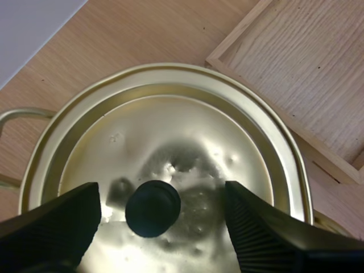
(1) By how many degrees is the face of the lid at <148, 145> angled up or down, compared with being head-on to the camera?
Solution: 8 deg up.
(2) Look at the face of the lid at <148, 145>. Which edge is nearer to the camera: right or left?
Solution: The right edge.
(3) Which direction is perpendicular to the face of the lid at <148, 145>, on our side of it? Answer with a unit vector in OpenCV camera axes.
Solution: x=-0.09, y=-0.18, z=-0.98
